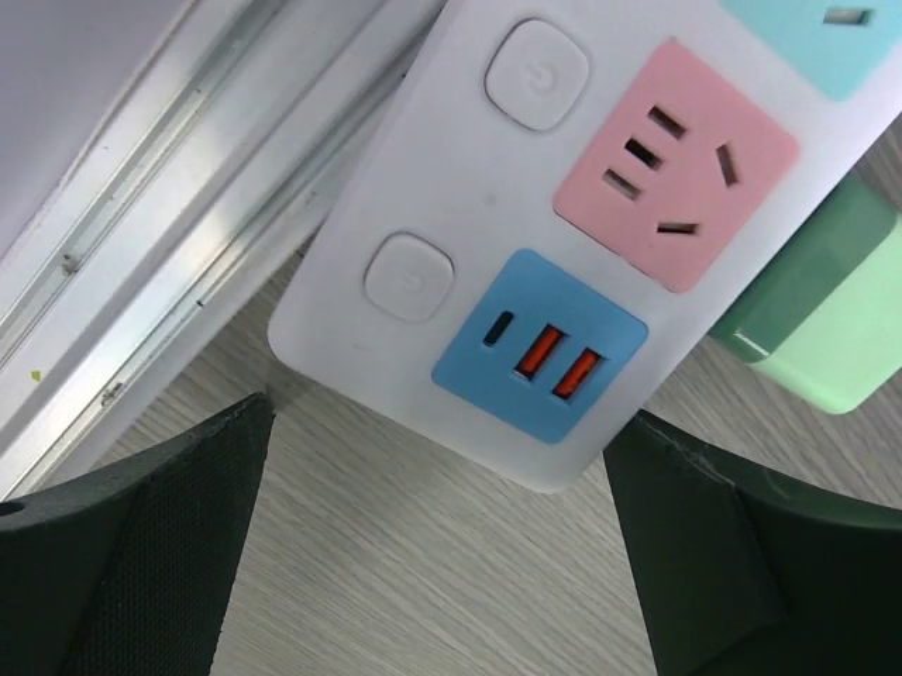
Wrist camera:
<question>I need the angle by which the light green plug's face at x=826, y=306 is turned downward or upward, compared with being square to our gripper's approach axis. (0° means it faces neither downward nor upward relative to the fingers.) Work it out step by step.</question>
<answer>Normal (right, down, forward): [0.01, 0.37, -0.93]
Fingers: [-0.01, -0.77, 0.64]
Result: up by 28°</answer>
